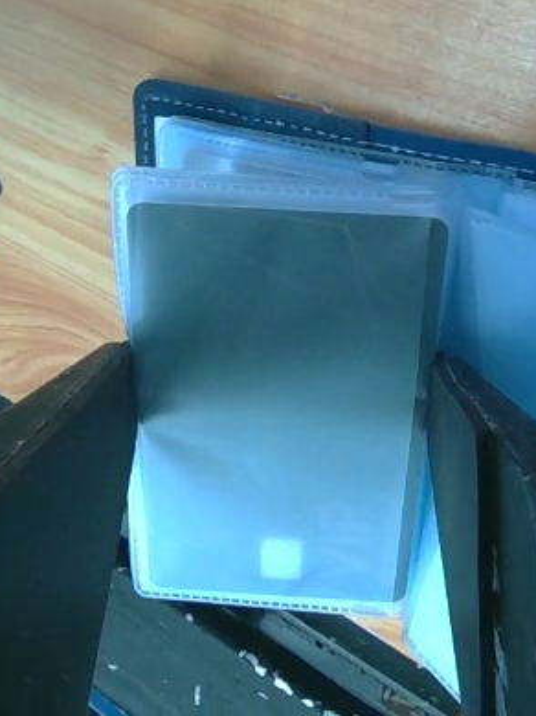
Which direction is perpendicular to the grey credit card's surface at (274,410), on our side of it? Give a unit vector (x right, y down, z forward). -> [-0.08, 0.46, -0.88]
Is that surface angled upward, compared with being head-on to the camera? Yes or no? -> No
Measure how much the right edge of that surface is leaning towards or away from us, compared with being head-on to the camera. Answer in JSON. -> {"direction": "towards", "degrees": 5}
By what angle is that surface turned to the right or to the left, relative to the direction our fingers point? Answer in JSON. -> {"direction": "left", "degrees": 1}
